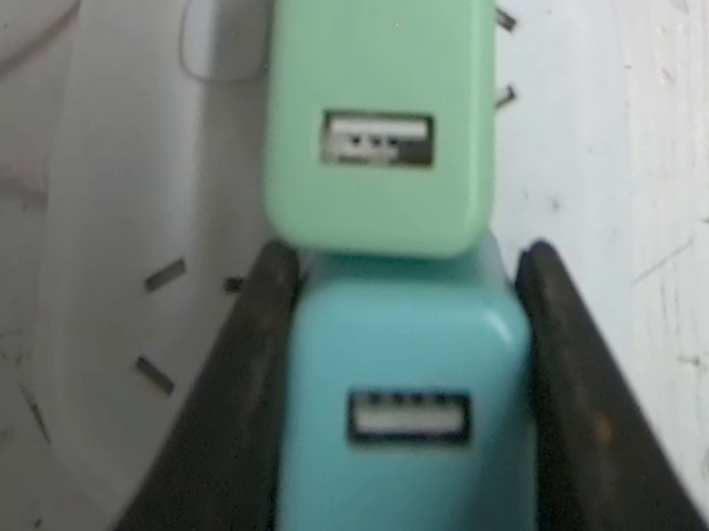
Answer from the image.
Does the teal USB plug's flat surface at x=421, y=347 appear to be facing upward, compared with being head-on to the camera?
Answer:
No
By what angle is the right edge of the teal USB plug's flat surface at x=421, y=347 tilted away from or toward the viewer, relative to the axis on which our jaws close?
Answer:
Away from the viewer by 1°
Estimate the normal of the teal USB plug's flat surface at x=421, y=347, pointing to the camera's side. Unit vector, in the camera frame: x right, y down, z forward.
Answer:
x=-0.04, y=0.28, z=-0.96
